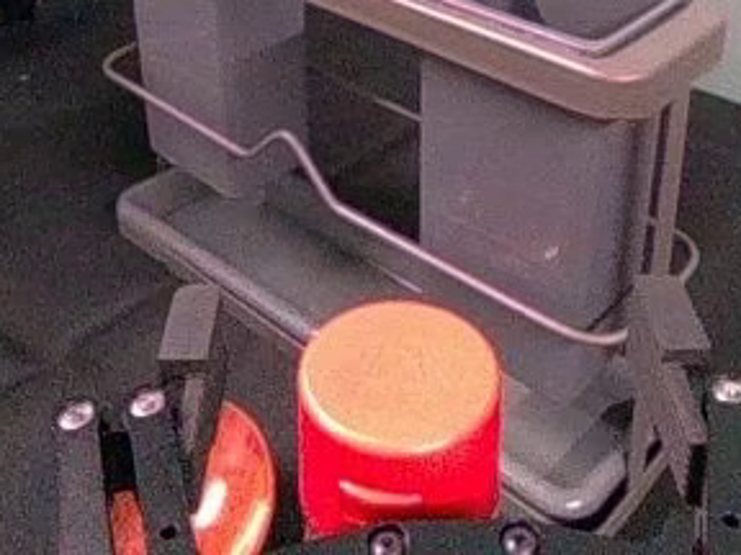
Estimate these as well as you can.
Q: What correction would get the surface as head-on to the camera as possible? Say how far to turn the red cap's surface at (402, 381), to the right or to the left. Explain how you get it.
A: Normal (right, down, forward): x=-0.01, y=-0.80, z=-0.60
Result: Turn it left by 1°
